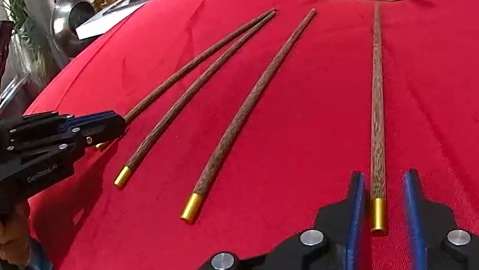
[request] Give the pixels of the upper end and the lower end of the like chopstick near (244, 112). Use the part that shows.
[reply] (314, 9) and (186, 221)
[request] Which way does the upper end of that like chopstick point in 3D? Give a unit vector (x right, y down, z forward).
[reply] x=0.42, y=-0.71, z=0.56
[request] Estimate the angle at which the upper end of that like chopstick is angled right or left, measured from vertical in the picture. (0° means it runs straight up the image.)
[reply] 31° right.
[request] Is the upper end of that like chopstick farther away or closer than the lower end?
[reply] Farther away.
